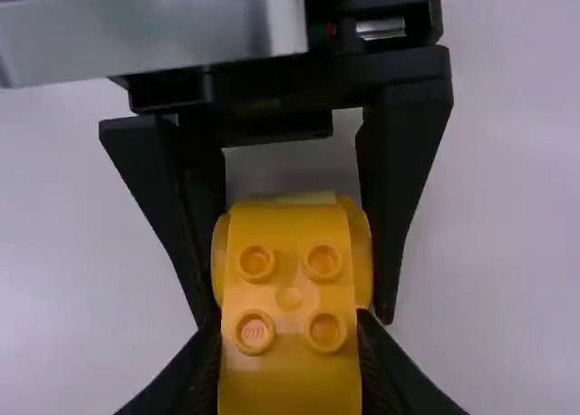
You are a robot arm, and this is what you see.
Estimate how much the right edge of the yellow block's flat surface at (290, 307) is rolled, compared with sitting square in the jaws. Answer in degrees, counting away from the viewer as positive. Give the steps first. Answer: Normal (right, down, forward): x=-0.03, y=-0.38, z=-0.93
Line between the fingertips: x=1.00, y=-0.01, z=-0.01
Result: -1
